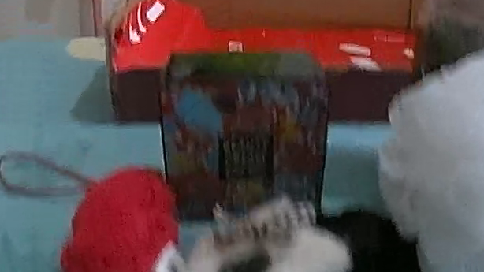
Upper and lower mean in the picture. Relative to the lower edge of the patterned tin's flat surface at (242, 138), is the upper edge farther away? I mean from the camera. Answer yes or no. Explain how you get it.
Normal (right, down, forward): x=0.07, y=0.43, z=-0.90
Result: no
